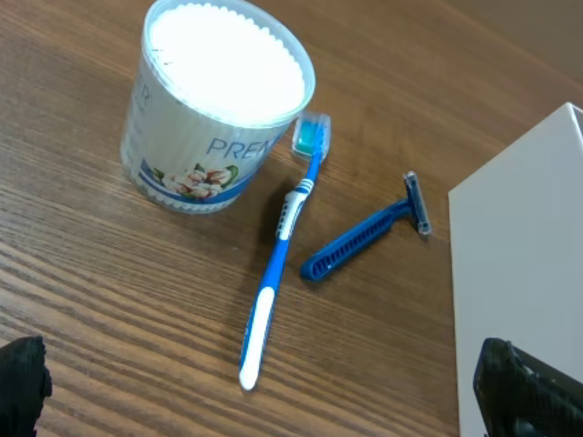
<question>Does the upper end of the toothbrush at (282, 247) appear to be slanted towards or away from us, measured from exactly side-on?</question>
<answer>Away from us.</answer>
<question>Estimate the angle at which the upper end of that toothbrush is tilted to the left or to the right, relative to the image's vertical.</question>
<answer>17 degrees to the right.</answer>
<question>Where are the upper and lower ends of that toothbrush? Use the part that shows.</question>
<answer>(322, 114) and (239, 388)</answer>
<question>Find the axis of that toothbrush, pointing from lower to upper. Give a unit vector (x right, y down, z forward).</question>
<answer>x=0.23, y=-0.76, z=0.61</answer>
